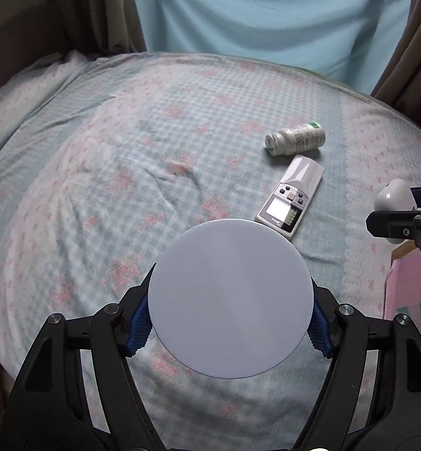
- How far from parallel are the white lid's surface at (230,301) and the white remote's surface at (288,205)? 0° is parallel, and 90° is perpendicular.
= 6 degrees.
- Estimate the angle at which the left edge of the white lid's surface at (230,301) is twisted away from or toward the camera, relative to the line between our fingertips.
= 2 degrees toward.
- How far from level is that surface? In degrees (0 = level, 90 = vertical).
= 5 degrees.
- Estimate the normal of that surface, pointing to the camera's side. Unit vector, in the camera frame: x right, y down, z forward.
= x=-0.03, y=-0.33, z=-0.94
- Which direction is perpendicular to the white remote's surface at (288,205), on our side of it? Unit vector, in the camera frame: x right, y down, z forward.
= x=-0.05, y=-0.43, z=-0.90
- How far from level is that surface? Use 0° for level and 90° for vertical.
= 1 degree.
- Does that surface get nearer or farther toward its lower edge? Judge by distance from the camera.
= Nearer.
